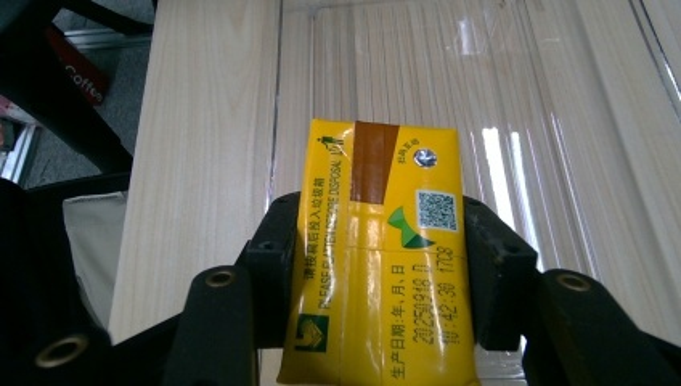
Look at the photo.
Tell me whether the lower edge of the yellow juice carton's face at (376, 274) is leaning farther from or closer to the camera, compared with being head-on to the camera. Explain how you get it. Normal (right, down, forward): x=-0.08, y=-0.38, z=-0.92
Result: closer
